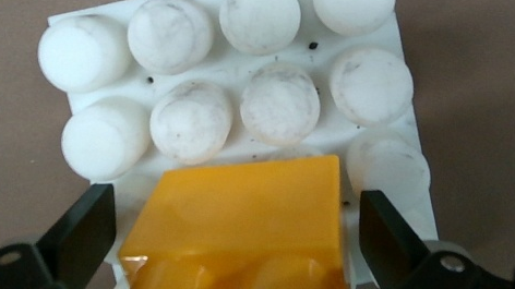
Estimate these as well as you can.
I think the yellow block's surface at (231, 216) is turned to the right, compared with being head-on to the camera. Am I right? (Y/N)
N

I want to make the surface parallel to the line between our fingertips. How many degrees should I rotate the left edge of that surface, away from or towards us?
turn it 7 degrees towards us

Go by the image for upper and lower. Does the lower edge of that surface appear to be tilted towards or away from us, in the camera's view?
towards

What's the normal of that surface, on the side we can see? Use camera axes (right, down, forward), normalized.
[-0.16, -0.83, -0.54]

